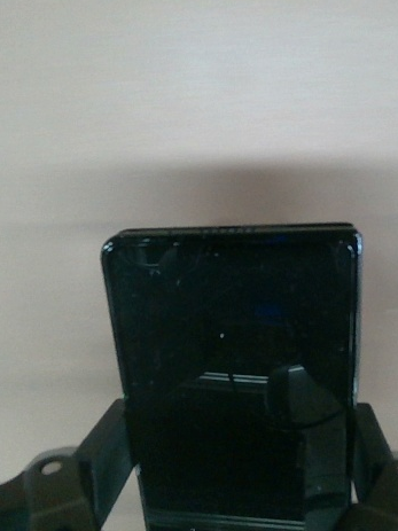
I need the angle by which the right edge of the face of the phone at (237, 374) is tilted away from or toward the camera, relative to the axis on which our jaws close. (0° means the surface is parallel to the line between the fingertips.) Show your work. Normal (right, down, forward): (-0.24, 0.27, -0.93)
Line between the fingertips: (0.99, -0.01, -0.16)
Result: Toward by 5 degrees
